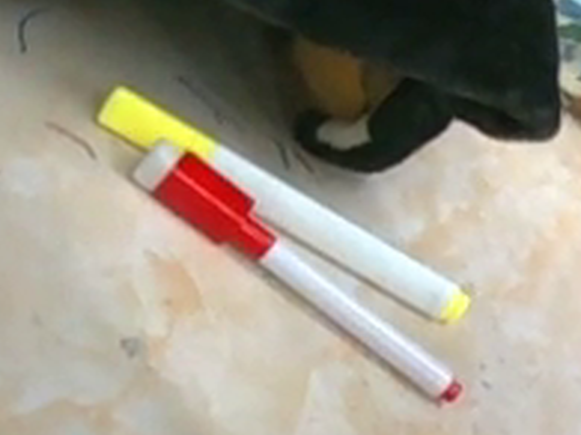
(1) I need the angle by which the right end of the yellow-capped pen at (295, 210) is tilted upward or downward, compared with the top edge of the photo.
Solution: down by 33°
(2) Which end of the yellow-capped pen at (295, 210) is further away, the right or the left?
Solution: right
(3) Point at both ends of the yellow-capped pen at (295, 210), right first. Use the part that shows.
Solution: (462, 317) and (110, 92)
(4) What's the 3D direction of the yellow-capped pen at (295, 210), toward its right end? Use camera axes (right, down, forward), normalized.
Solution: (0.81, 0.52, 0.28)
